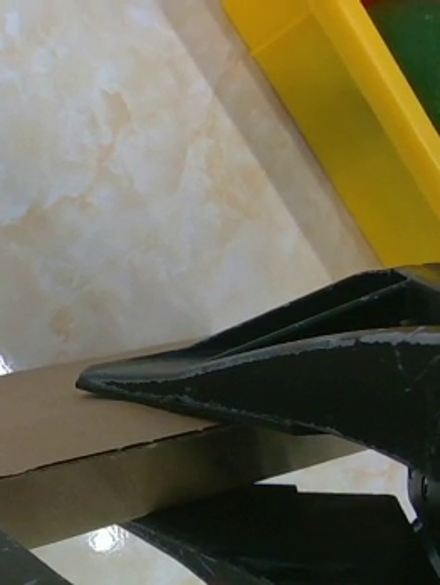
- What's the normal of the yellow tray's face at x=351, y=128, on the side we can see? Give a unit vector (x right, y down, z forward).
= x=-0.70, y=0.57, z=-0.42
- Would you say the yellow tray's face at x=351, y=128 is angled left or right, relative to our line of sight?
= left
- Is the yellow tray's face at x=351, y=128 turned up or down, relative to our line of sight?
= down
